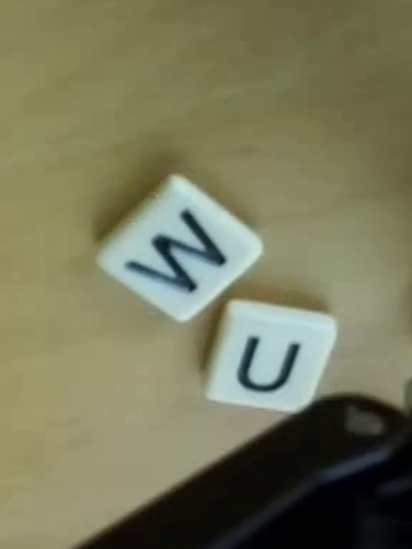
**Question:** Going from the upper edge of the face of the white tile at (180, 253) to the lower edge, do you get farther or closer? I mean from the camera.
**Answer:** farther

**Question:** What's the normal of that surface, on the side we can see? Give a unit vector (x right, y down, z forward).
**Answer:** [0.06, 0.56, -0.83]

